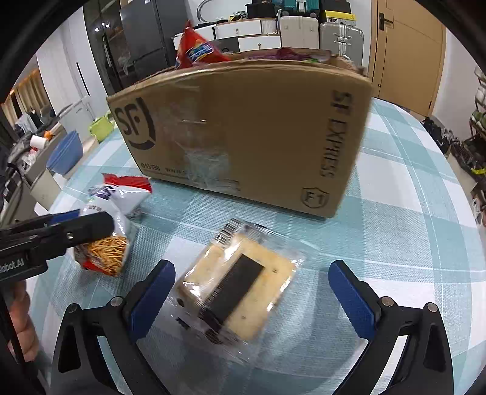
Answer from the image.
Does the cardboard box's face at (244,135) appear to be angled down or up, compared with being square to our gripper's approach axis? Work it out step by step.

Normal (right, down, forward): [-0.37, 0.74, -0.56]
Fingers: [0.04, -0.19, 0.98]
Result: down

